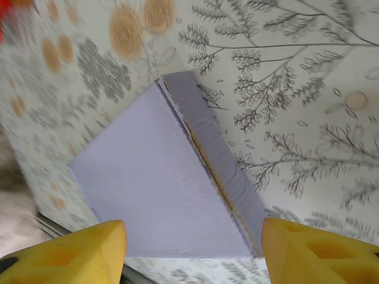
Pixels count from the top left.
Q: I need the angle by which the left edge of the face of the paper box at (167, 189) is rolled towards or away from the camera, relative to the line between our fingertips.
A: 36° away
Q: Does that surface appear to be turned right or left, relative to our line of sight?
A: left
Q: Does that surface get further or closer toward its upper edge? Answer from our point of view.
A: closer
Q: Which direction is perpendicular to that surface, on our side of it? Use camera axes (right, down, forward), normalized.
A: [-0.59, 0.35, -0.73]
